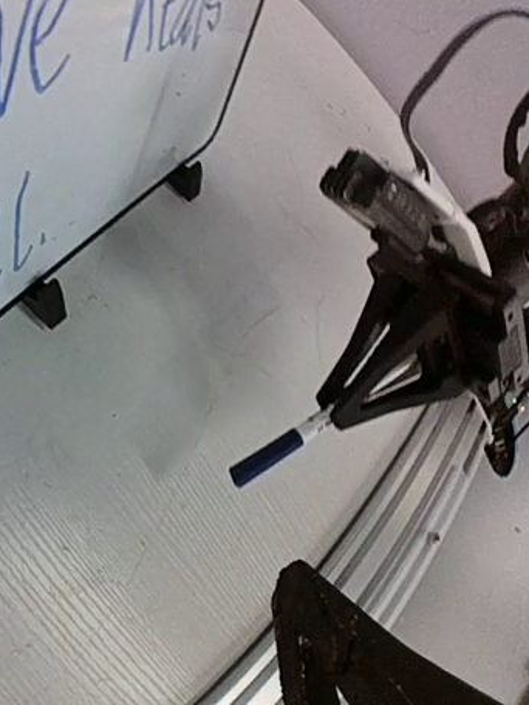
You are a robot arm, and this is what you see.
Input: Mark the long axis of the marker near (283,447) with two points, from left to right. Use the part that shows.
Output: (232,480) and (332,413)
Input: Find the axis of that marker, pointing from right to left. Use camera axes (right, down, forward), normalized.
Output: x=-0.82, y=0.54, z=-0.17
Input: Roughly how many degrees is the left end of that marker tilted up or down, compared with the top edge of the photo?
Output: 34 deg down
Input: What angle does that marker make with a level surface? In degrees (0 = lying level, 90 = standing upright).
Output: 32 deg
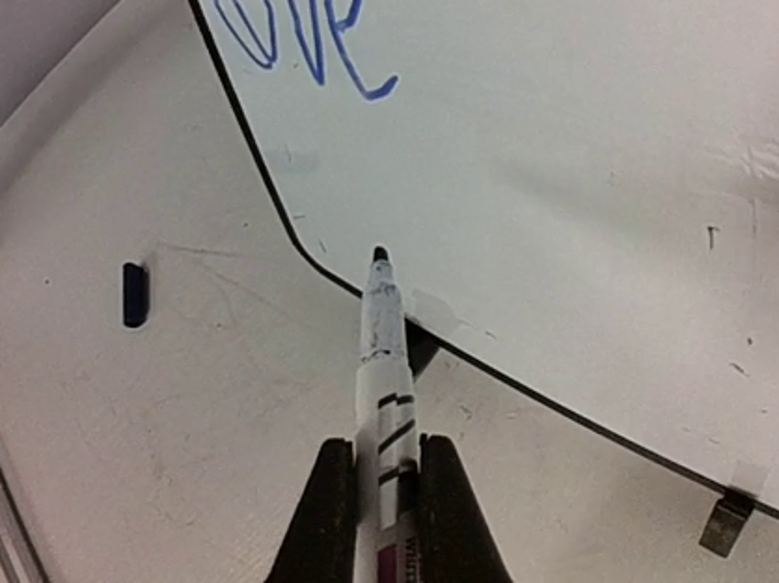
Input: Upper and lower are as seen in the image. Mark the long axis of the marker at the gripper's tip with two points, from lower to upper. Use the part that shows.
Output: (392,582) and (380,246)
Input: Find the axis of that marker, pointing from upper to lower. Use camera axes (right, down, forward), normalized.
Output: x=0.03, y=0.63, z=-0.78
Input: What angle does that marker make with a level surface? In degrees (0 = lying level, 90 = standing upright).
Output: 25 deg
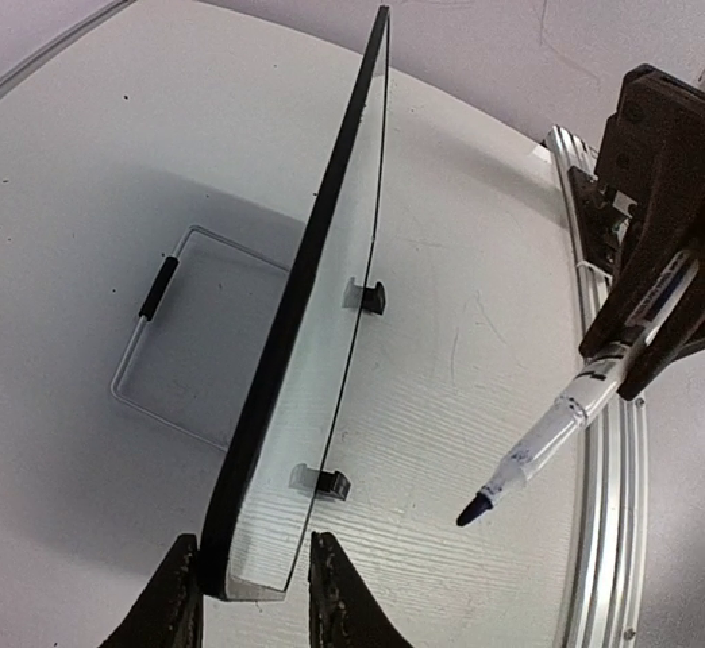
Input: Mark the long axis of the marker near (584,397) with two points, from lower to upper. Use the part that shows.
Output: (457,524) and (690,251)
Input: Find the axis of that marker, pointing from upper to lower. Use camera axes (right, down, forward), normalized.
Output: x=-0.78, y=0.55, z=-0.31
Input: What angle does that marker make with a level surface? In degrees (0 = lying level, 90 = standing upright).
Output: 16 deg
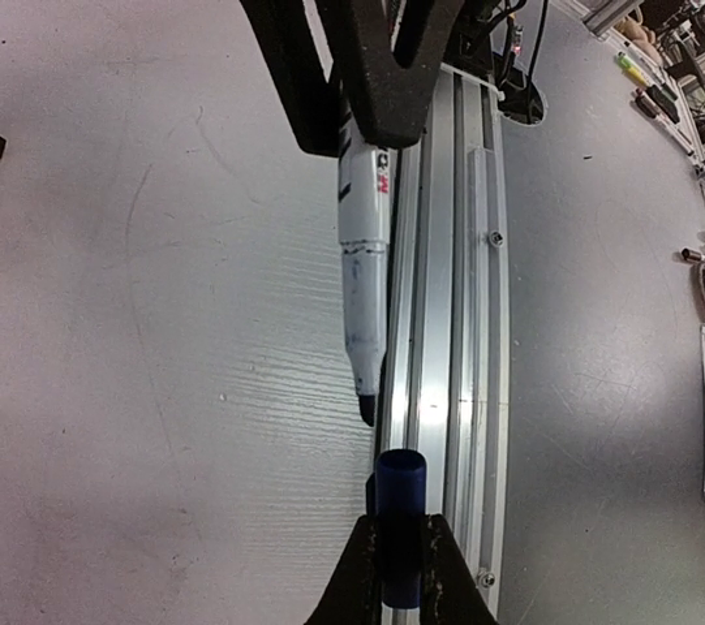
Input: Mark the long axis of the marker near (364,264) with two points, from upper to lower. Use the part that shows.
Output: (362,104) and (369,425)
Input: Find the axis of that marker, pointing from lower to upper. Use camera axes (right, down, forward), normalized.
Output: x=-0.03, y=-1.00, z=-0.09
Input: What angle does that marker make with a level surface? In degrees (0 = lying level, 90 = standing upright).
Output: 18 deg
